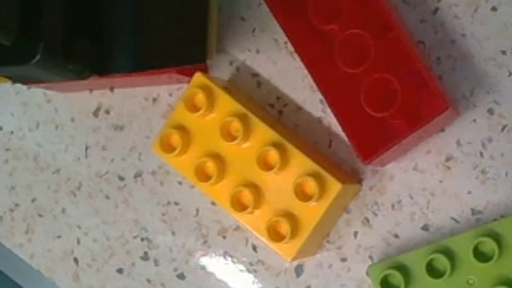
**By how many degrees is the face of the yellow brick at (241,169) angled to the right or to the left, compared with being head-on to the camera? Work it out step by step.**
Normal (right, down, forward): [-0.44, -0.08, -0.90]
Result: To the left by 27 deg

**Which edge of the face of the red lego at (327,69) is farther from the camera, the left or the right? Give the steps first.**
Normal (right, down, forward): [-0.47, -0.07, -0.88]
Result: The left edge

